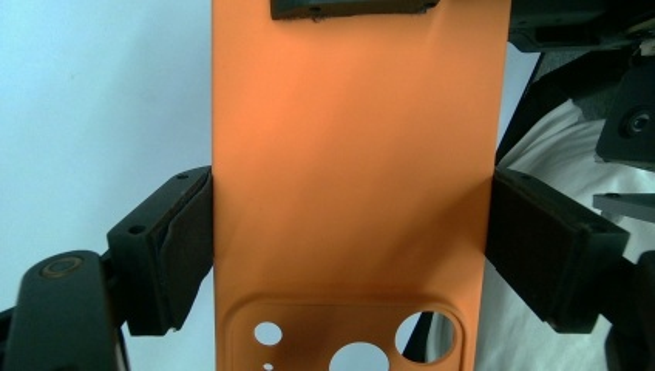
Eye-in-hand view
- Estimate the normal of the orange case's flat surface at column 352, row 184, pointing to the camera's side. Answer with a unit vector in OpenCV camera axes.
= [0.03, 0.13, -0.99]
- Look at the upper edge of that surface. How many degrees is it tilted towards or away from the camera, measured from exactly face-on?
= 7 degrees towards the camera
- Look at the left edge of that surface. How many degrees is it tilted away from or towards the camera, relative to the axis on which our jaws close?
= 1 degree towards the camera
